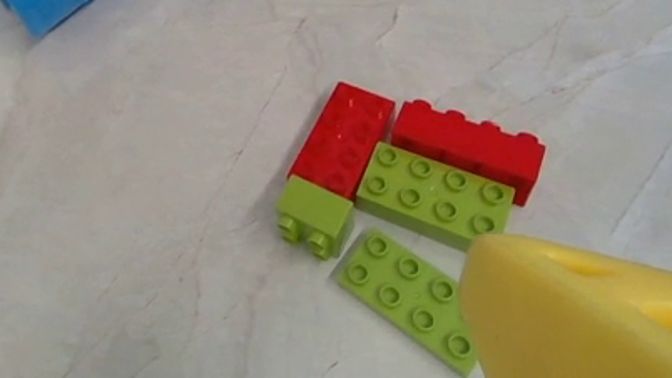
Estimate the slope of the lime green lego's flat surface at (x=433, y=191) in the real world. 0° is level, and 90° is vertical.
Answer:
2 degrees
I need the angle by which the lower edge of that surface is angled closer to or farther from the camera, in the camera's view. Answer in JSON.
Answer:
{"direction": "closer", "degrees": 21}
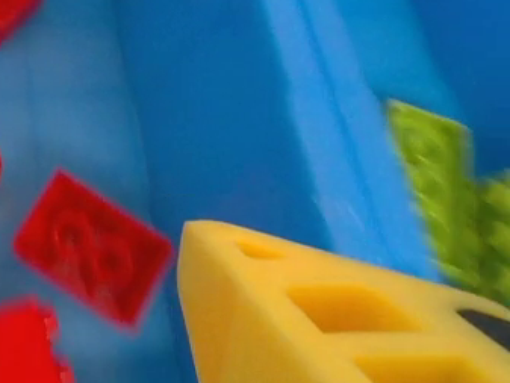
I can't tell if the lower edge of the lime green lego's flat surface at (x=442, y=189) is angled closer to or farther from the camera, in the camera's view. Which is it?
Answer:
Closer
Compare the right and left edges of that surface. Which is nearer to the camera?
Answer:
The left edge
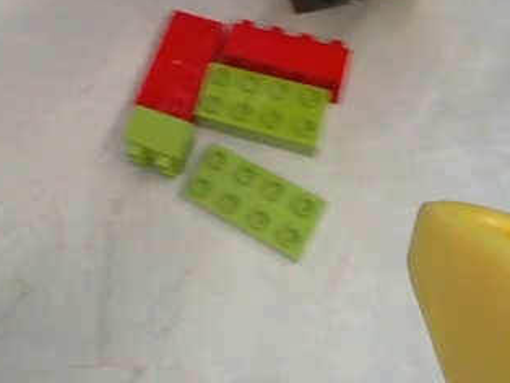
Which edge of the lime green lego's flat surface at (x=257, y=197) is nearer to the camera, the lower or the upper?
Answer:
The lower edge
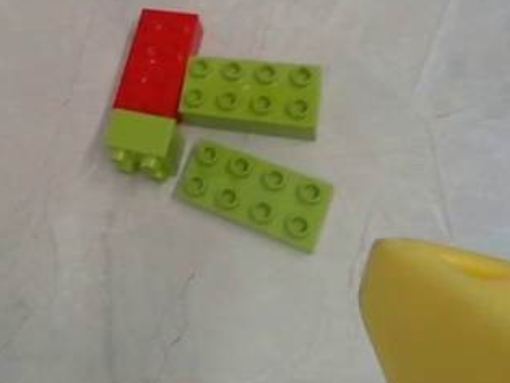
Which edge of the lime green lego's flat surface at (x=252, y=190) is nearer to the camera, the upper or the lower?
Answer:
The lower edge
